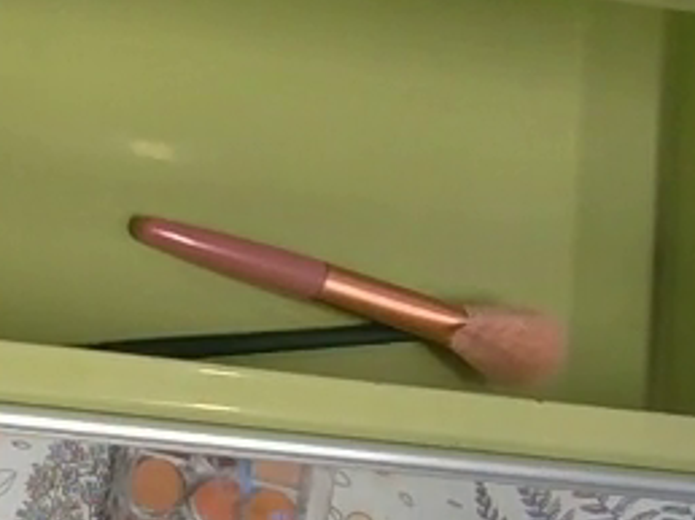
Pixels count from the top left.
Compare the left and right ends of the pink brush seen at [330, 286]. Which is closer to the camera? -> left
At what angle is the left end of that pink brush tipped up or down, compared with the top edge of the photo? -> up by 17 degrees
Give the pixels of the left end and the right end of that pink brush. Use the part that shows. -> [130, 223] and [564, 360]
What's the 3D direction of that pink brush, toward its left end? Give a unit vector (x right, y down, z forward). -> (-0.81, -0.32, -0.49)
